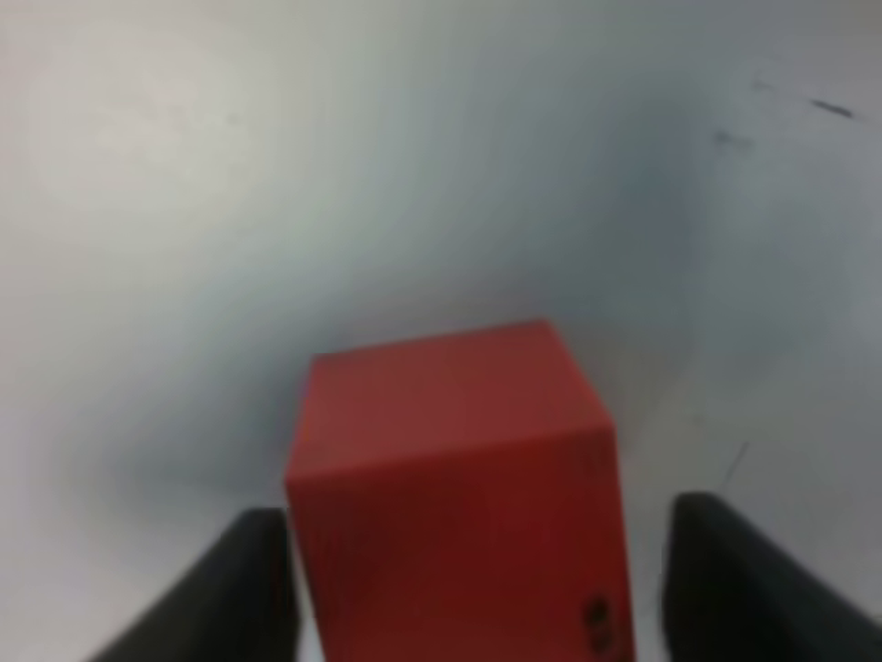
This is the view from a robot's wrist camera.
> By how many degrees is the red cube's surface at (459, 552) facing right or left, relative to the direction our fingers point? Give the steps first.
Normal (right, down, forward): x=0.10, y=0.27, z=-0.96
Fingers: x=-0.03, y=-0.38, z=0.92
Result: right by 4°
